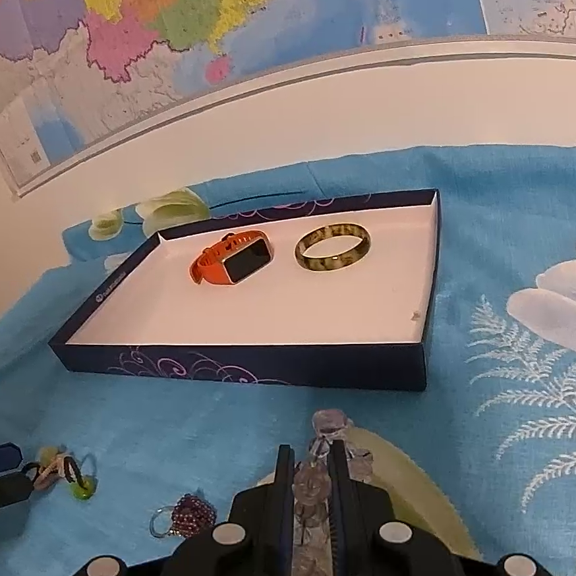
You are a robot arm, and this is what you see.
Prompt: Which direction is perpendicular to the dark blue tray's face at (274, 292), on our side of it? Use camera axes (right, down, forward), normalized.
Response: x=-0.30, y=-0.79, z=-0.53

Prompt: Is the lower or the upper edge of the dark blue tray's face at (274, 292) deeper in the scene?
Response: Upper

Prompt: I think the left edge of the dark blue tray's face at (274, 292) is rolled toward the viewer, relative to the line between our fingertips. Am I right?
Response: No

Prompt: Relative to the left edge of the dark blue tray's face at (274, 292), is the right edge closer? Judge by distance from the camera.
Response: Yes

